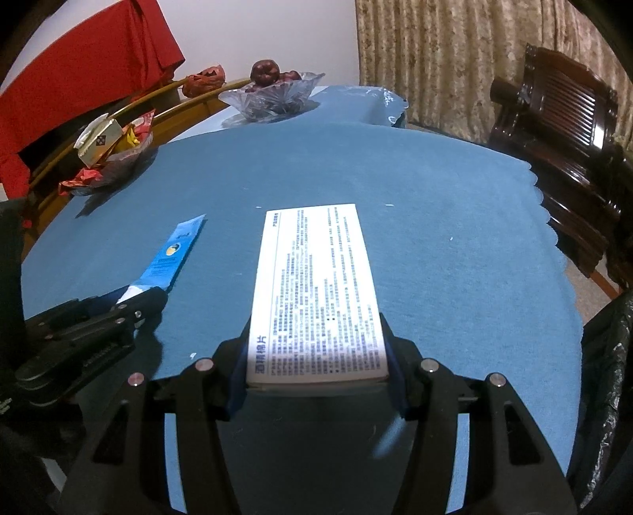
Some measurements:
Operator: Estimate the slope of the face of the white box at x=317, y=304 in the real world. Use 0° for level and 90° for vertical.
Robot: 3°
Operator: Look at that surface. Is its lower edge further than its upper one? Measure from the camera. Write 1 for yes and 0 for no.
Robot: 0
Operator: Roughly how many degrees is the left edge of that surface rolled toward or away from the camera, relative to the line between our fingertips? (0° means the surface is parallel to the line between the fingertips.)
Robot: 4° away
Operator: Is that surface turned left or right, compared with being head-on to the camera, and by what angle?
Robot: 4° left
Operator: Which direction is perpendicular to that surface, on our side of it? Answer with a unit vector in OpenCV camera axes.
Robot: (-0.07, -0.64, -0.77)
